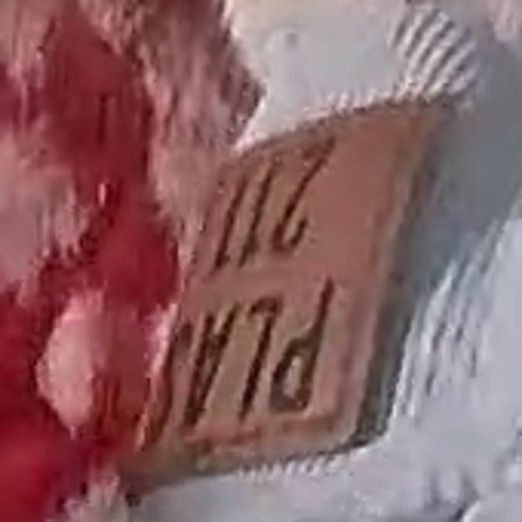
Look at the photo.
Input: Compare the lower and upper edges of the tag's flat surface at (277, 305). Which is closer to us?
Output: the lower edge
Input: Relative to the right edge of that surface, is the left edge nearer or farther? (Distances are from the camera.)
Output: farther
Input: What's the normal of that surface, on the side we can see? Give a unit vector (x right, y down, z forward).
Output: [-0.75, -0.37, -0.55]
